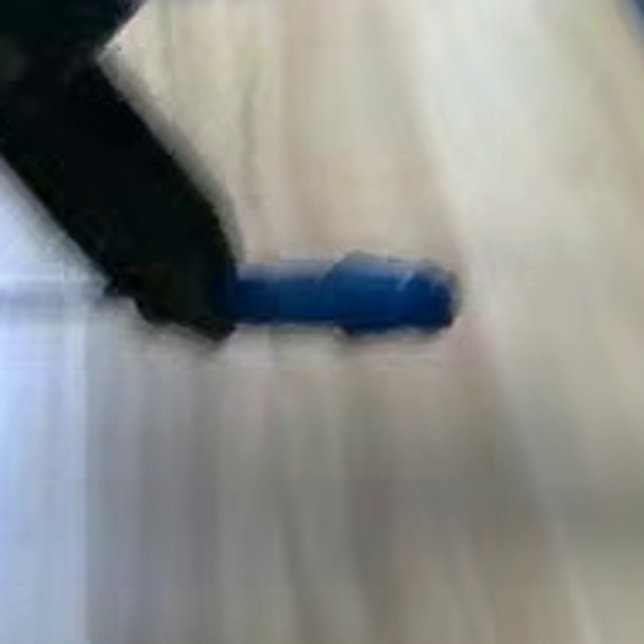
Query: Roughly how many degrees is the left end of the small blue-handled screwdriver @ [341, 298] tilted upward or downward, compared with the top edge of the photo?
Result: 1° up
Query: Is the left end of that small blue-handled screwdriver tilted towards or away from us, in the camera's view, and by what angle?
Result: 9° away
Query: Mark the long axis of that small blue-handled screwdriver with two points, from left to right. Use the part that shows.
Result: [223, 296] and [457, 300]
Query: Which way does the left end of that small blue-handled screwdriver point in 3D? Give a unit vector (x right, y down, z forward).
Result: x=-0.99, y=-0.01, z=0.17
